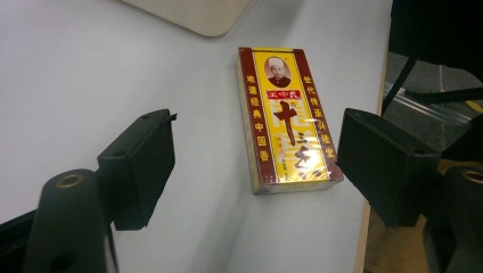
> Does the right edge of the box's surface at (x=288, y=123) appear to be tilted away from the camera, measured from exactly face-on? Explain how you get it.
Normal (right, down, forward): x=0.16, y=-0.46, z=-0.87
Result: Yep
